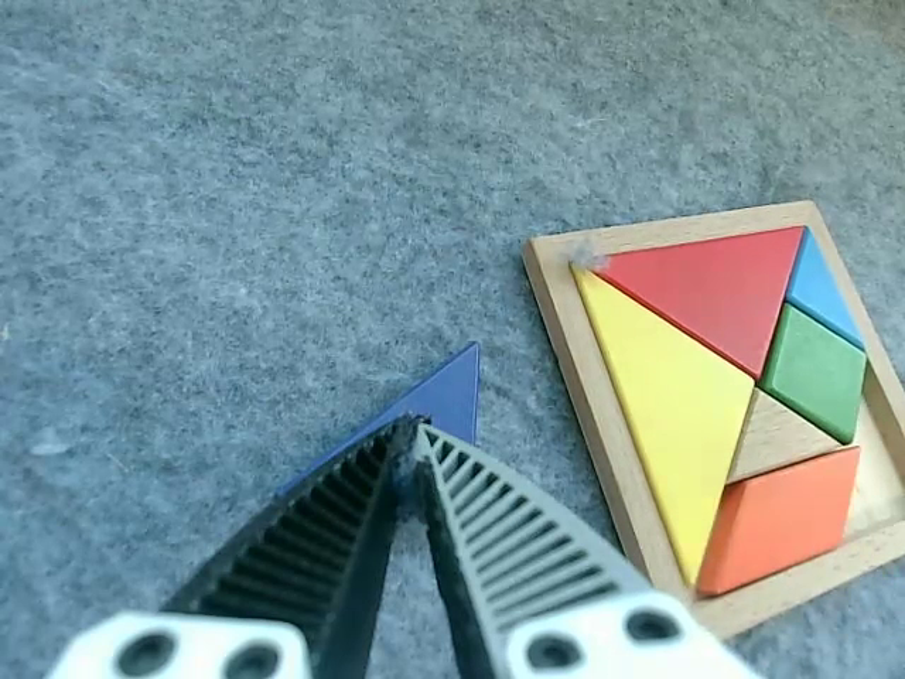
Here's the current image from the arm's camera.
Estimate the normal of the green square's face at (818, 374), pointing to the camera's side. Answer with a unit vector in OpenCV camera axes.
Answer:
x=0.30, y=-0.32, z=-0.90
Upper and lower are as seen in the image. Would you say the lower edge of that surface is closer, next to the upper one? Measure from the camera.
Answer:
Yes.
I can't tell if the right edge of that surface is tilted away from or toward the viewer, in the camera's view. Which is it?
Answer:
Away from the viewer.
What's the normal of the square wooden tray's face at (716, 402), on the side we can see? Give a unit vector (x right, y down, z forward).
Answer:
x=0.26, y=-0.30, z=-0.92
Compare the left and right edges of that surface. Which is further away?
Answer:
The right edge.
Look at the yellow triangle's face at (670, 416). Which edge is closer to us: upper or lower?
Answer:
The lower edge.
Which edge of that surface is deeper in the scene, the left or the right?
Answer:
The right edge.
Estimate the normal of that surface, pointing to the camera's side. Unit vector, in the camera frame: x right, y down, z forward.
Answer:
x=0.27, y=-0.31, z=-0.91
